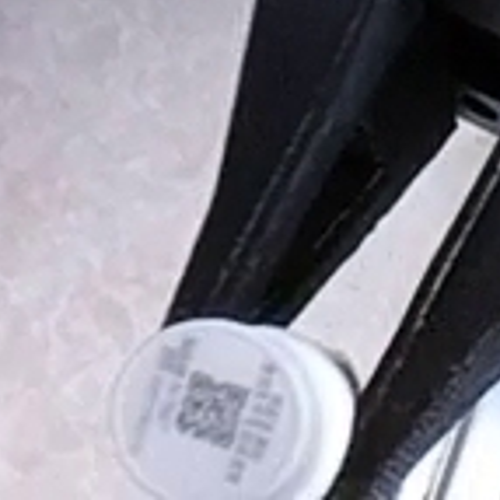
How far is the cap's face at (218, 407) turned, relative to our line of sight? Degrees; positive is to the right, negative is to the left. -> -13
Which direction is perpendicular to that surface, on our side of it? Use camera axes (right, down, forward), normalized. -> x=-0.21, y=-0.19, z=-0.96
